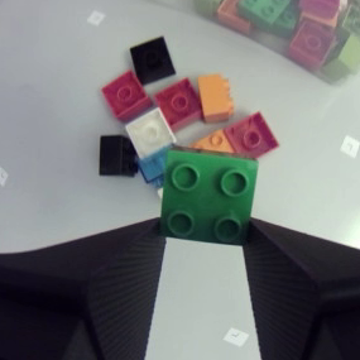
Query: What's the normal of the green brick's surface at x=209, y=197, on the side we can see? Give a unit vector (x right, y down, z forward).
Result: [-0.10, 0.19, -0.98]
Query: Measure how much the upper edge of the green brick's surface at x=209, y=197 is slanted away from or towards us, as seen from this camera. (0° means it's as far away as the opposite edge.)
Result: Towards by 15°
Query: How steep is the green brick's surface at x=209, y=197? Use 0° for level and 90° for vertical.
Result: 14°
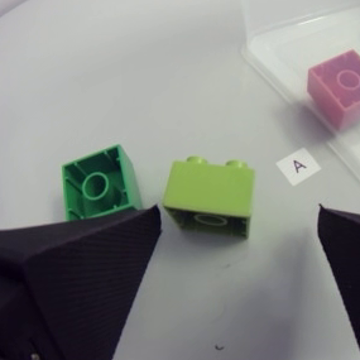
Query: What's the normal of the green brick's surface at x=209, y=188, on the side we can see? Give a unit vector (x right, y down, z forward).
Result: [-0.19, -0.37, -0.91]
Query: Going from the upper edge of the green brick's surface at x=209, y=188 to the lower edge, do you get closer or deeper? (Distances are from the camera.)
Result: Closer
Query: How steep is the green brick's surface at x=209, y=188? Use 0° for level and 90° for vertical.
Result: 3°
